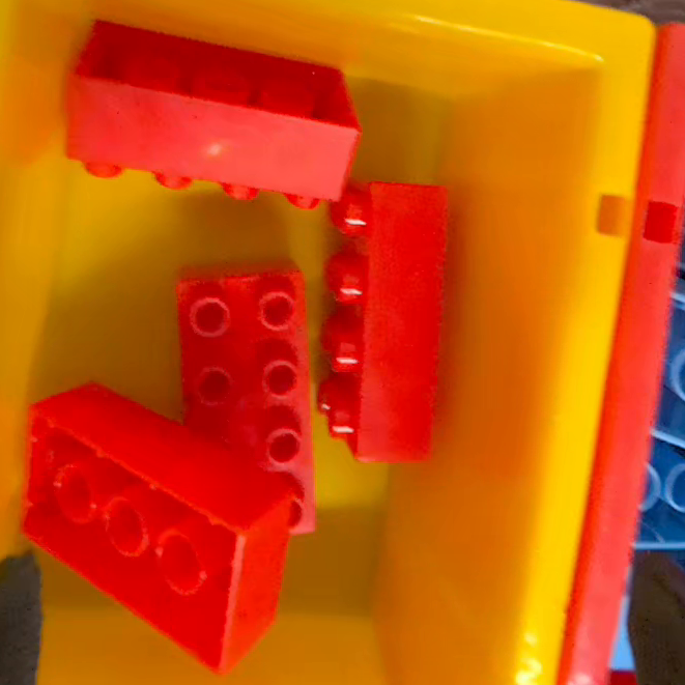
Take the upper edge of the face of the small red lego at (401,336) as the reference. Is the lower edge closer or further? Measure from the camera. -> further
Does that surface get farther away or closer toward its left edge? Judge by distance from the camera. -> closer
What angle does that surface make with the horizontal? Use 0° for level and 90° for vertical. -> 3 degrees
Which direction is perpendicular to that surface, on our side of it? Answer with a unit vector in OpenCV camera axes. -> [0.21, 0.21, -0.96]
